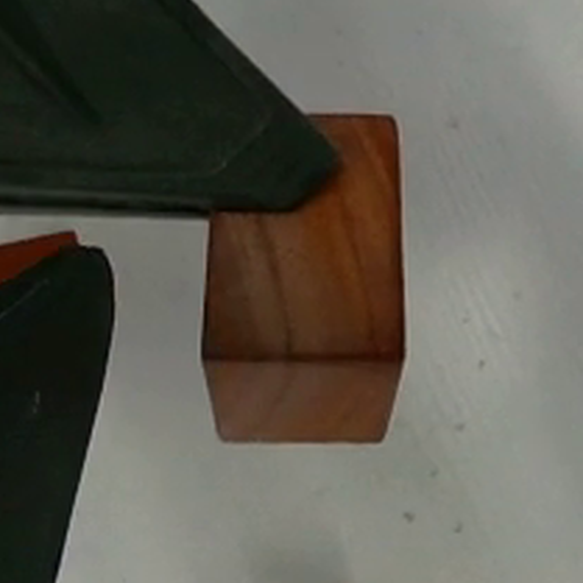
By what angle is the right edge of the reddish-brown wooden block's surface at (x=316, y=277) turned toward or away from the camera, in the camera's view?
4 degrees toward the camera
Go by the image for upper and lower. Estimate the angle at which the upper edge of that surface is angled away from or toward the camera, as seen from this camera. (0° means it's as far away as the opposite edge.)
15 degrees away from the camera
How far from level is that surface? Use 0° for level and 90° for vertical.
20 degrees
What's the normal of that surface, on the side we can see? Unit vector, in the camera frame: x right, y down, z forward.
[-0.09, -0.25, -0.96]
